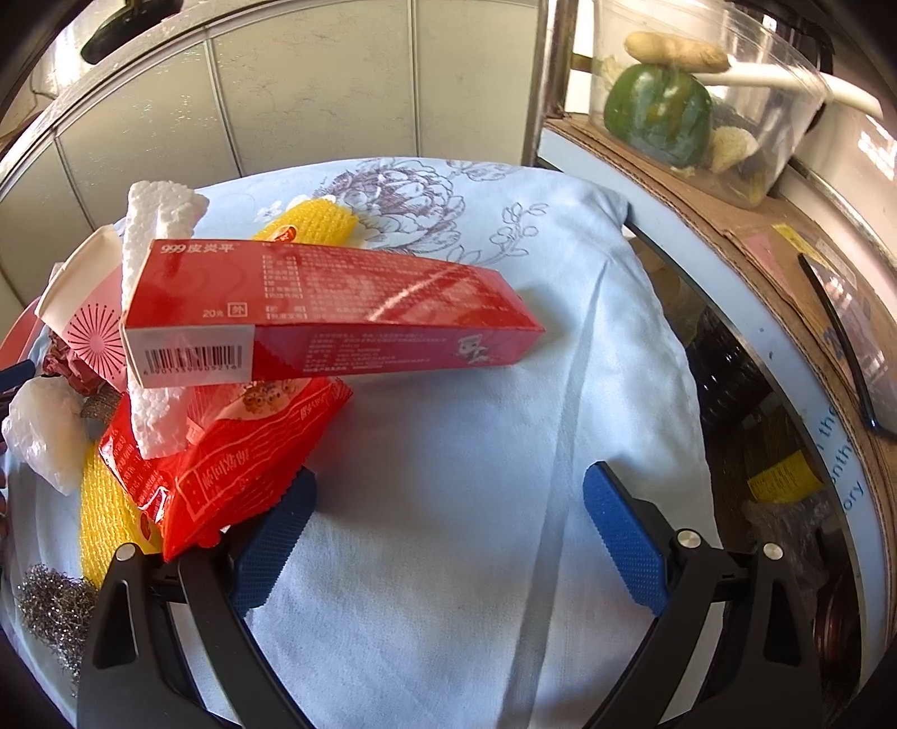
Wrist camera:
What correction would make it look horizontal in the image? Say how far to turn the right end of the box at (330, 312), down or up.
turn it up by 1°
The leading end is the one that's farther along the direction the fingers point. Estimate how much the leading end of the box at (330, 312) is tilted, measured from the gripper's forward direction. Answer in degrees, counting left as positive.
-53
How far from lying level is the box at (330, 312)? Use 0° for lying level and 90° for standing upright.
30°
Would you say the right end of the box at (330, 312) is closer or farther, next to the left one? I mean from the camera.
farther
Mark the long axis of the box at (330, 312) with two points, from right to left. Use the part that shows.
(544, 324) and (121, 315)
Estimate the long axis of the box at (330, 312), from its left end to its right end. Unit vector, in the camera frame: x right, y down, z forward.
[0.80, -0.04, 0.60]
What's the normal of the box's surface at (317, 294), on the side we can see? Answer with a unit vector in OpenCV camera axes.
[0.44, -0.65, -0.62]
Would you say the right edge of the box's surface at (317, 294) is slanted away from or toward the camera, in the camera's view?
away from the camera
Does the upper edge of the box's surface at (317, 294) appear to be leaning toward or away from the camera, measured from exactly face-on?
away from the camera
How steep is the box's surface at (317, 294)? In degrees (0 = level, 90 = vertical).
30°
